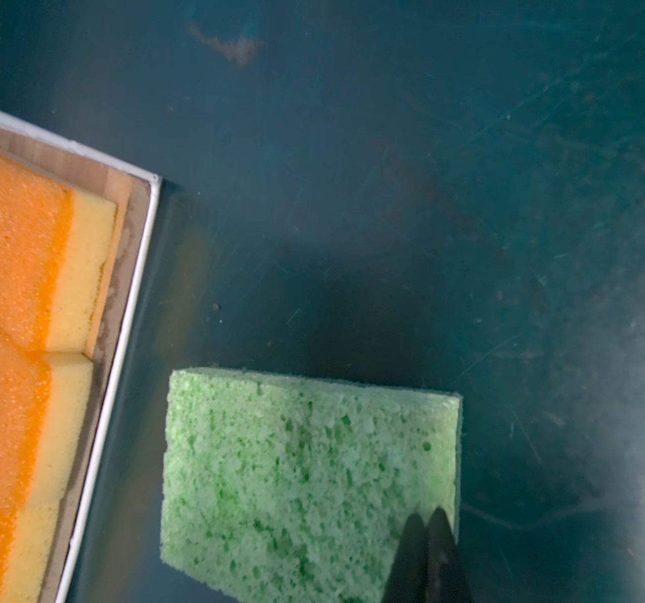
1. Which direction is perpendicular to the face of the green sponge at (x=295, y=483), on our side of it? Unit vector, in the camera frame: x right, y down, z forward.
(-0.59, -0.11, -0.80)
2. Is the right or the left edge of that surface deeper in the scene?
the left edge
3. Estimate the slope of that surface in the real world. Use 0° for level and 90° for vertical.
2°
